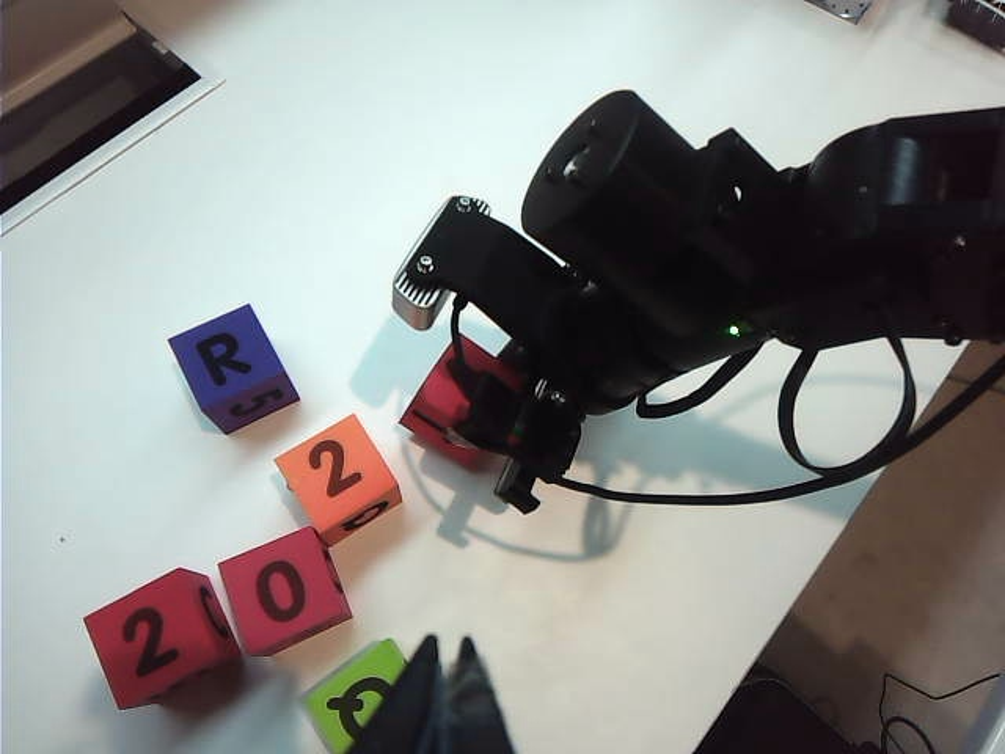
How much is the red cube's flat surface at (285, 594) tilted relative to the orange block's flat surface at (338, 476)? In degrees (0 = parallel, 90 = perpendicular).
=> 1 degree
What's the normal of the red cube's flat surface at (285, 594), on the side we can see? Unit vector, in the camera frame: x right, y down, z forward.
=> x=0.10, y=-0.36, z=-0.93
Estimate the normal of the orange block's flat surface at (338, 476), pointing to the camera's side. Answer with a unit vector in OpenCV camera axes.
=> x=0.09, y=-0.35, z=-0.93
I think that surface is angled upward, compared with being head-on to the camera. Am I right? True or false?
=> true
